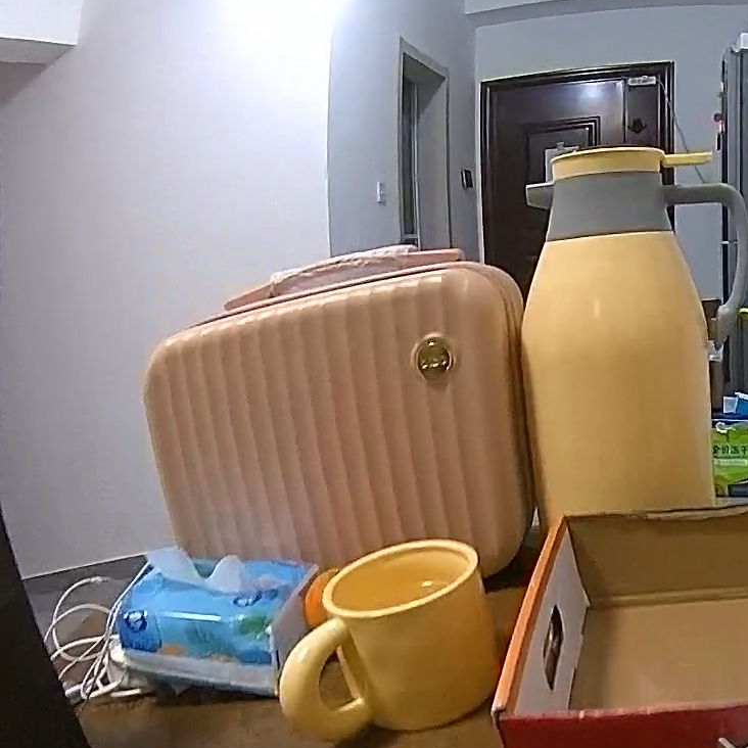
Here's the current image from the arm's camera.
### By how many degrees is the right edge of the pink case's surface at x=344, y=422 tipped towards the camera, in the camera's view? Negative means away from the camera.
20

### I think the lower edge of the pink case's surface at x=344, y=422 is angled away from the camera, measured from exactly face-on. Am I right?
Yes.

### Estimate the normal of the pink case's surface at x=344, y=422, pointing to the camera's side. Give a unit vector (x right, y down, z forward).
(-0.31, 0.16, -0.94)

